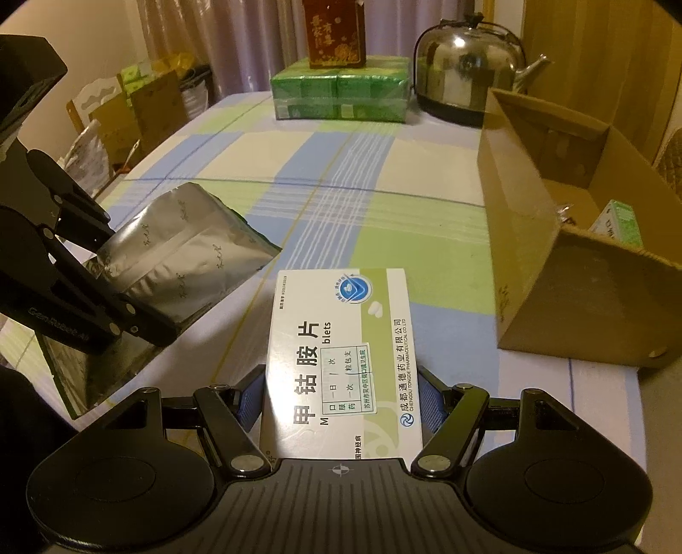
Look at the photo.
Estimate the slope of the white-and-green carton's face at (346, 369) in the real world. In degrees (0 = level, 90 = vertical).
6°
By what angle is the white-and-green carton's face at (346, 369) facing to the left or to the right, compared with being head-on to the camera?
3° to the left
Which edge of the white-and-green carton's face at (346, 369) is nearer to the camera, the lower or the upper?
the lower edge
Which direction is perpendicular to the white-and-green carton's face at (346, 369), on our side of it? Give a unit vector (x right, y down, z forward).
[-0.06, -0.58, -0.81]
